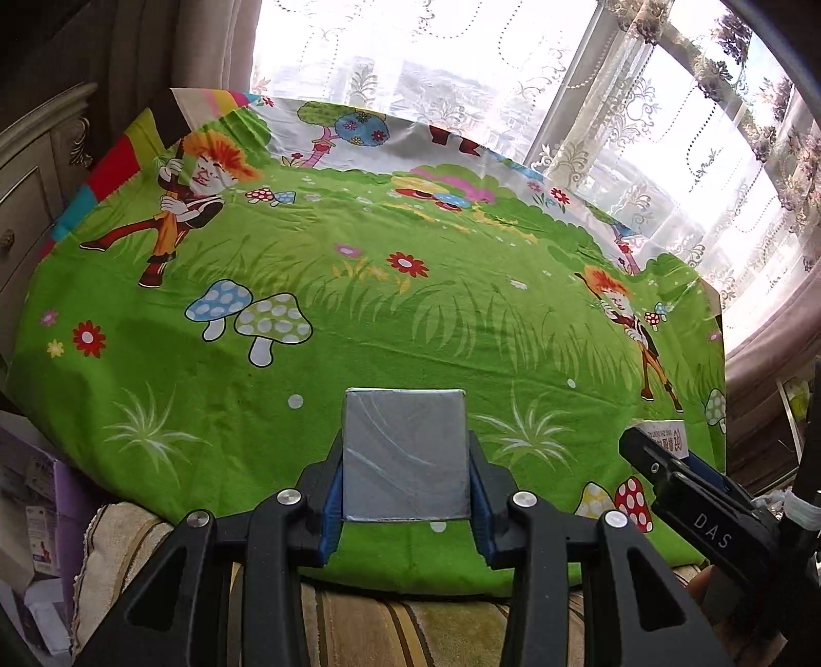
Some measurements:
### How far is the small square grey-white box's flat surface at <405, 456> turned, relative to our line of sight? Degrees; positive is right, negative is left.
-1

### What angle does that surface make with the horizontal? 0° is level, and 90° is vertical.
20°

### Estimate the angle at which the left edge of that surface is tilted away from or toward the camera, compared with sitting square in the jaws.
2° away

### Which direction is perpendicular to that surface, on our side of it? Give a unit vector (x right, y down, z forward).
[0.00, -0.48, -0.88]

